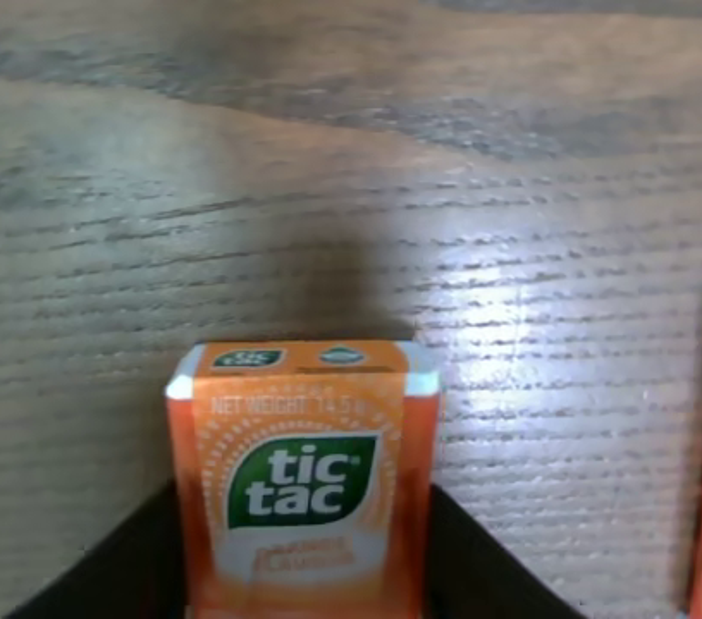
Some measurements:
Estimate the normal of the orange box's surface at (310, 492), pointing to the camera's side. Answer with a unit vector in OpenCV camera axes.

(0.11, 0.19, -0.98)

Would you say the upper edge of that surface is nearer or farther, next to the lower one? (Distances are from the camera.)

Nearer.

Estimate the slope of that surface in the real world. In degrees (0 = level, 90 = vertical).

4 degrees.

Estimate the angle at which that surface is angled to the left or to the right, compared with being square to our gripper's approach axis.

Right by 4 degrees.

